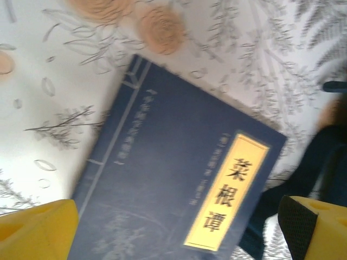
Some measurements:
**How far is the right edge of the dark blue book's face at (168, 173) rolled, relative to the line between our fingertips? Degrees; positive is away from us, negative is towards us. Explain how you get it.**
Normal (right, down, forward): [0.30, 0.20, -0.93]
Line between the fingertips: [1.00, -0.02, -0.02]
Result: 19

